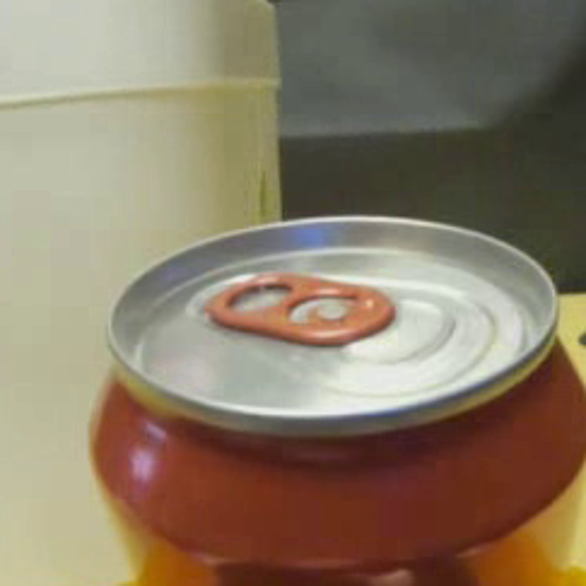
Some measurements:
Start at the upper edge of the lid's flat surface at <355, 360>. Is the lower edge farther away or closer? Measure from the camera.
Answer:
Closer
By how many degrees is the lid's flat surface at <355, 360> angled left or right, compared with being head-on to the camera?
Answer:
6° left
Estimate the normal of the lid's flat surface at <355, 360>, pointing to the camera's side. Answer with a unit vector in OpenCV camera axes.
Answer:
(-0.09, -0.86, -0.50)
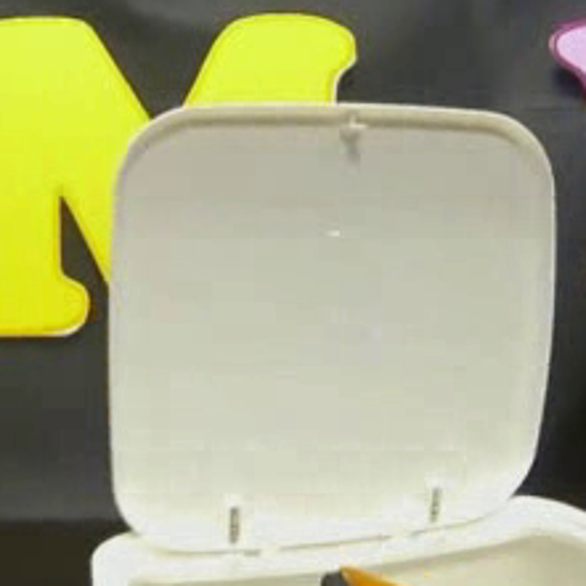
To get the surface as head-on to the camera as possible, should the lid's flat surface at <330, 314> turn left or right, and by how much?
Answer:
Turn it 16° left
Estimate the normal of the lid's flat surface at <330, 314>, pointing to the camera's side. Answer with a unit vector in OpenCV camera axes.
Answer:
(0.24, 0.11, -0.97)
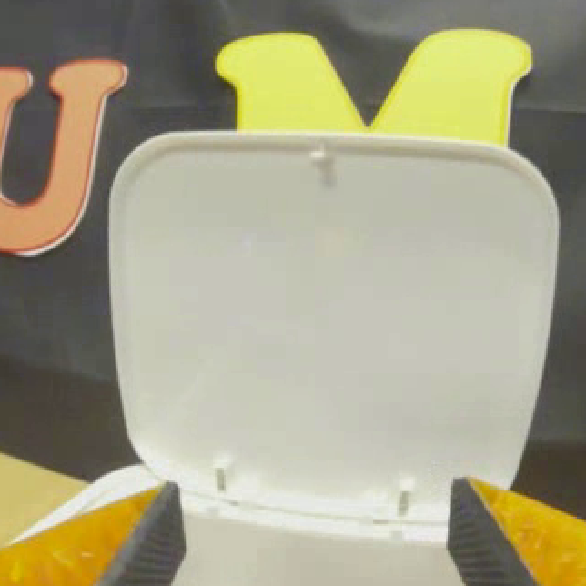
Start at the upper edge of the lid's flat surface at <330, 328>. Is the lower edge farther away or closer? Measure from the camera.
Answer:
Farther away
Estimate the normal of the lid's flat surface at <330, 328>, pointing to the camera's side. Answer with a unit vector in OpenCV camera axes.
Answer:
(-0.24, 0.22, -0.95)
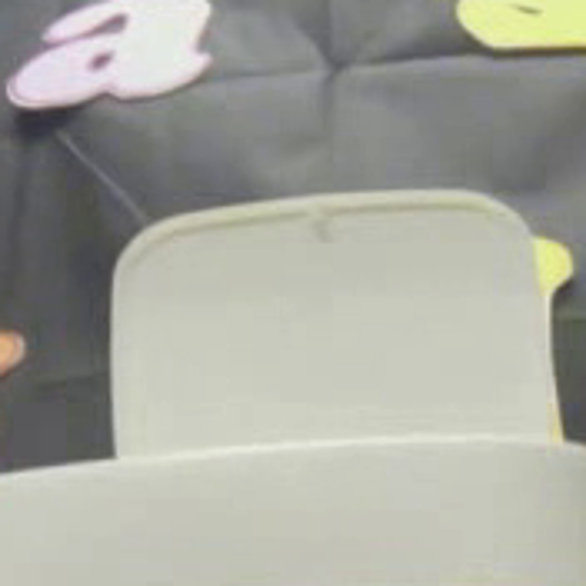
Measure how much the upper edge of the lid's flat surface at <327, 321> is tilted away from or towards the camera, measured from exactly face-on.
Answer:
23° away
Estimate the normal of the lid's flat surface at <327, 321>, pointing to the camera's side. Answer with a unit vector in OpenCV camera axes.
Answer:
(-0.19, -0.41, -0.89)
